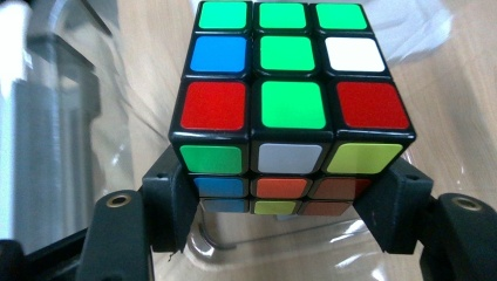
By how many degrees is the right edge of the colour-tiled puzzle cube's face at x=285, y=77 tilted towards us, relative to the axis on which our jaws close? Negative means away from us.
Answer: 2
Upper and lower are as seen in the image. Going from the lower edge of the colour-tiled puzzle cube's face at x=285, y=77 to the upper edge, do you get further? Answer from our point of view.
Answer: Yep
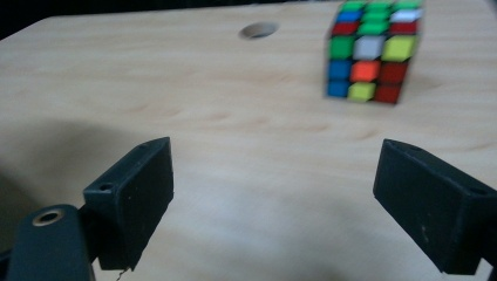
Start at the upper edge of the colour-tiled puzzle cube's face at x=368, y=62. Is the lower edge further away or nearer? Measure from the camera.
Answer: Further away
